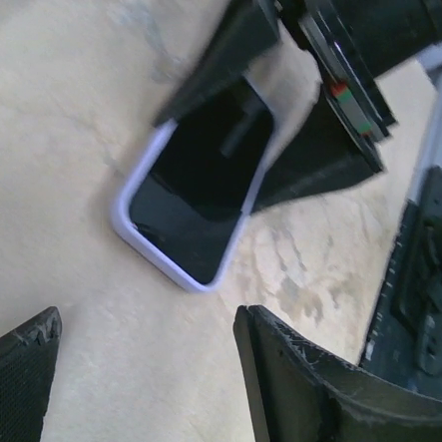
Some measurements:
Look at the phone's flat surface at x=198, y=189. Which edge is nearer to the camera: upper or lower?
the lower edge
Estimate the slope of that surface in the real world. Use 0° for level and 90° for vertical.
2 degrees
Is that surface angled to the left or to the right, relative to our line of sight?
to the right
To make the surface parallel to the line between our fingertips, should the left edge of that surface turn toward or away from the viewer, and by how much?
turn it away from the viewer by 33 degrees
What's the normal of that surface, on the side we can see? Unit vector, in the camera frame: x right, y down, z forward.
[0.62, -0.24, -0.74]
